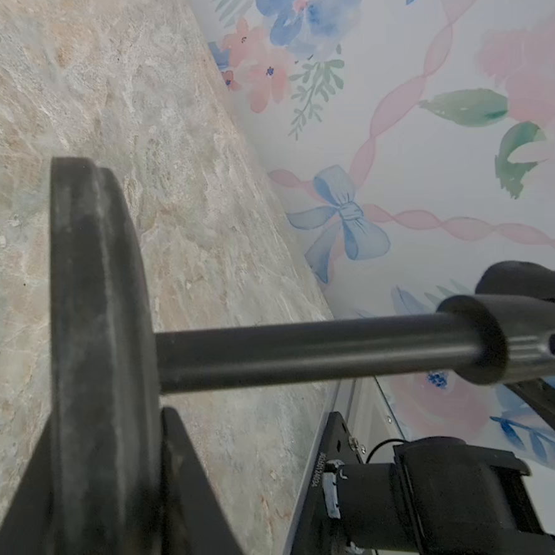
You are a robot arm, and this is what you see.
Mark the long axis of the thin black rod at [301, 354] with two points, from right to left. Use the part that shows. [482, 341] and [157, 364]
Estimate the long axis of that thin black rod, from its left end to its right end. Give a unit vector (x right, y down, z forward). [0.88, -0.07, 0.47]
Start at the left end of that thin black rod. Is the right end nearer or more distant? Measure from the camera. more distant
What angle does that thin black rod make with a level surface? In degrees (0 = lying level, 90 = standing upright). 38 degrees
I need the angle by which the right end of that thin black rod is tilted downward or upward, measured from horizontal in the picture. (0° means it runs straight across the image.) 4 degrees upward
